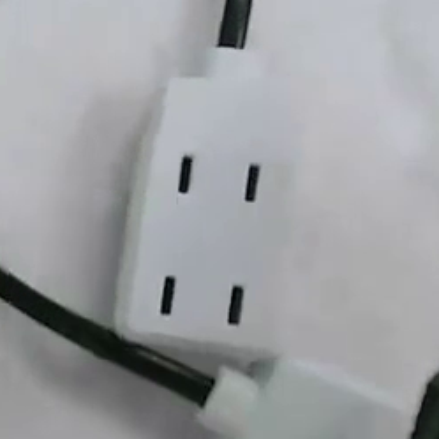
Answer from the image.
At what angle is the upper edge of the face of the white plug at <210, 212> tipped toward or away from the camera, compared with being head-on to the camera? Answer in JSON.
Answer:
{"direction": "toward", "degrees": 2}
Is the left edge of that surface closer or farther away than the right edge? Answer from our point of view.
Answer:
Closer
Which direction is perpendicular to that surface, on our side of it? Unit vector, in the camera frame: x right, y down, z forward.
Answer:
[0.26, 0.04, -0.97]
